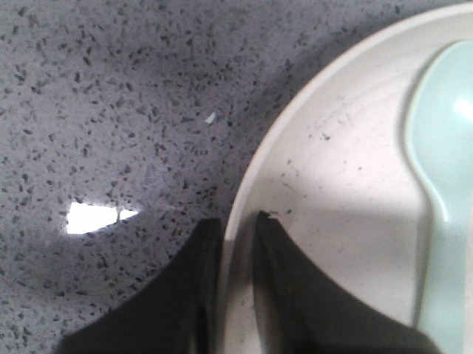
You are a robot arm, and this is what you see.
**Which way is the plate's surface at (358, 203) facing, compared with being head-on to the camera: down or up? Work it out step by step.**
Normal (right, down, forward): x=0.14, y=0.15, z=-0.98
Result: down

